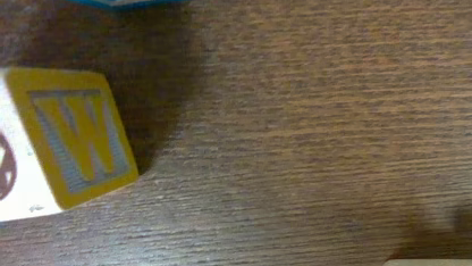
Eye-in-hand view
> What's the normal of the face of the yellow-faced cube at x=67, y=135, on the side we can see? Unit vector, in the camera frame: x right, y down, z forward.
x=0.92, y=-0.18, z=-0.34
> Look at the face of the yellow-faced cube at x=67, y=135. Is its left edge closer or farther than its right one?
Closer.
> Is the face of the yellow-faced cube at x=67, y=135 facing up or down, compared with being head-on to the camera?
Up.
